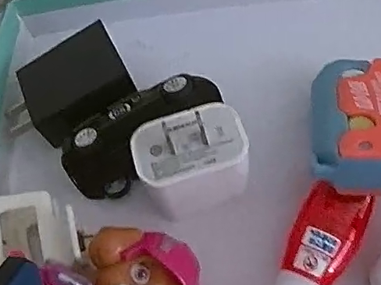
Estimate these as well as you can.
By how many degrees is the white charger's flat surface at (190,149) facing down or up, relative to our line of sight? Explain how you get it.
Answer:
Normal (right, down, forward): (-0.12, -0.41, -0.91)
Result: Up by 23°.
